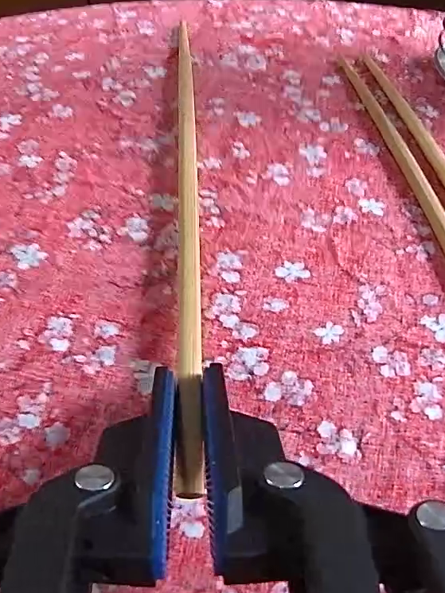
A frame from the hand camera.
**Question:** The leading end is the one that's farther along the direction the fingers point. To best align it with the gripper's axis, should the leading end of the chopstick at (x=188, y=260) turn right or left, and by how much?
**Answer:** Turn it 1° right

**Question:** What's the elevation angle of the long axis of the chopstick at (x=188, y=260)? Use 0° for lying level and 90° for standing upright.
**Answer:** 2°

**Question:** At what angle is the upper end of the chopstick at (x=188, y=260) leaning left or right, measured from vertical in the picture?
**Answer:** 1° left

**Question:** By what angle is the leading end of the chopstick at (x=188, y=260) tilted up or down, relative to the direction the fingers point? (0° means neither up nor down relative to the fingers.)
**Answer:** 34° up

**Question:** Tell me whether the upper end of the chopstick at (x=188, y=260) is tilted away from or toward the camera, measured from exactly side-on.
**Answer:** Away from the camera

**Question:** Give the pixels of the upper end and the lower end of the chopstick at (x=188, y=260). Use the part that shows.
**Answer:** (x=185, y=21) and (x=192, y=498)

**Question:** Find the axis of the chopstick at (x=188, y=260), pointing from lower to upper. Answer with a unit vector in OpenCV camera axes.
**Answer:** (-0.05, -0.80, 0.59)

